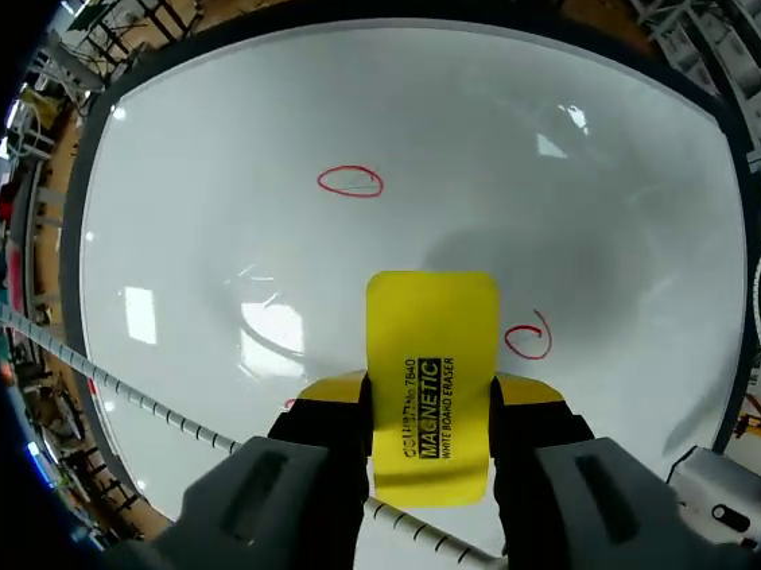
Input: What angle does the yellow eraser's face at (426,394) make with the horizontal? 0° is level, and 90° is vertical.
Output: 4 deg.
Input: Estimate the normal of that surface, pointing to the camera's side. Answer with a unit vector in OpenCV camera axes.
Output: [-0.14, 0.00, -0.99]
